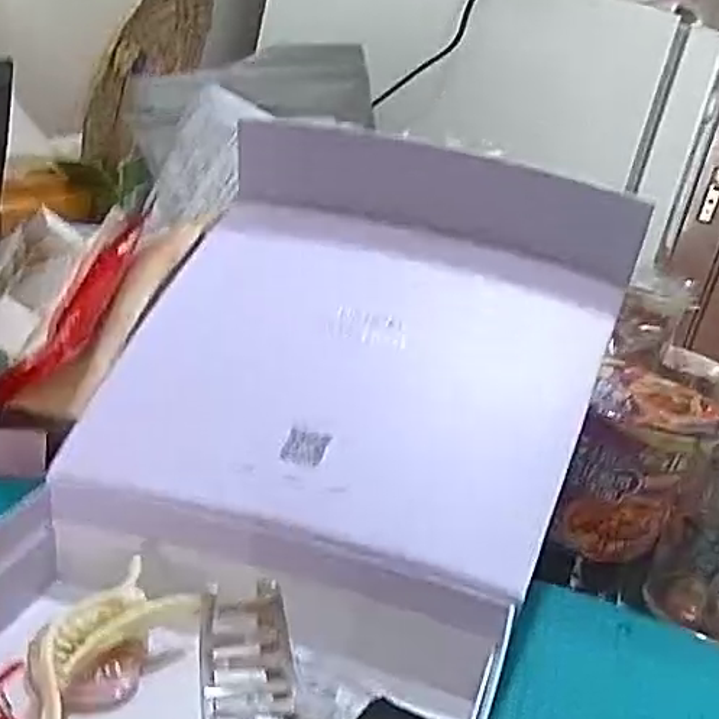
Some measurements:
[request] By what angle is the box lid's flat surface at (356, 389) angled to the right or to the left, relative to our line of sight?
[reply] 1 degree left
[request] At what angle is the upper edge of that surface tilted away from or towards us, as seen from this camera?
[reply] 41 degrees away
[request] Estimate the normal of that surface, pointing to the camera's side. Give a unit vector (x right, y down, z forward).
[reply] [0.00, -0.68, -0.73]
